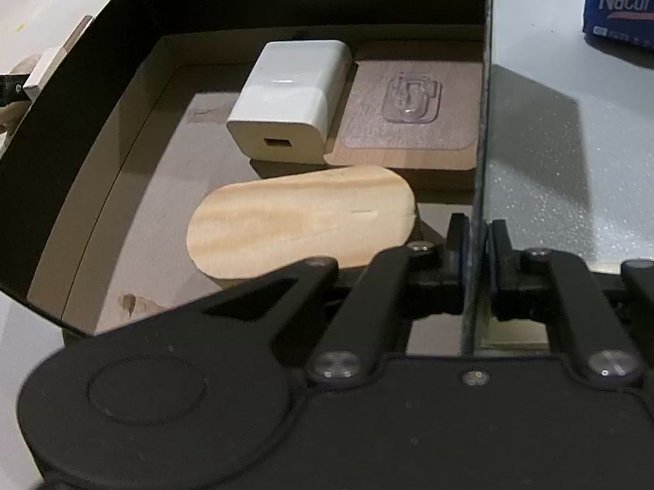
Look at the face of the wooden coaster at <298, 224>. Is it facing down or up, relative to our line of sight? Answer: up
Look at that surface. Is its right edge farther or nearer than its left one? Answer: nearer
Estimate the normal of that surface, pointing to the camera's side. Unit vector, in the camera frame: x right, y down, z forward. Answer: (-0.30, -0.42, -0.86)
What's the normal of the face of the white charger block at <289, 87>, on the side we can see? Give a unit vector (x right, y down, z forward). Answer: (-0.29, -0.43, -0.86)
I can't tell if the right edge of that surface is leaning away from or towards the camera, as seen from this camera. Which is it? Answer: towards
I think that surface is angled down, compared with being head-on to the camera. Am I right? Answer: no
